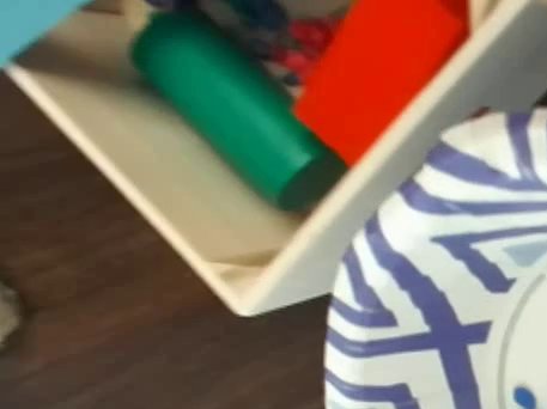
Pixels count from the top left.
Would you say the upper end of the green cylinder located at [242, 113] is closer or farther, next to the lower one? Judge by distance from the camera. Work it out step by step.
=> Ends: upper [155, 15]; lower [319, 199]
Axis, lower to upper (right, down, forward): x=-0.58, y=-0.73, z=0.35
Result: Farther.
